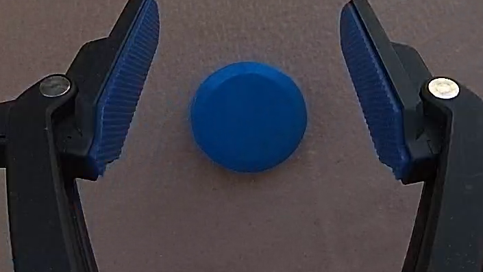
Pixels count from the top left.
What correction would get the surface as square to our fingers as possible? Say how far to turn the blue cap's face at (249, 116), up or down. turn it 41° down
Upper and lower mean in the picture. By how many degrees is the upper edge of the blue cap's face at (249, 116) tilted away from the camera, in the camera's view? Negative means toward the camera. -5
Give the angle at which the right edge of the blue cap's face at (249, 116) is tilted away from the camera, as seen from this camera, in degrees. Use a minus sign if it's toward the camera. 8
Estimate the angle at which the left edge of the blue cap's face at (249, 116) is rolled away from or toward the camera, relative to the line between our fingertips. 7° toward the camera
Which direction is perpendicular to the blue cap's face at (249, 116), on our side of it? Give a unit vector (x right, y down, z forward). (0.12, 0.13, -0.98)
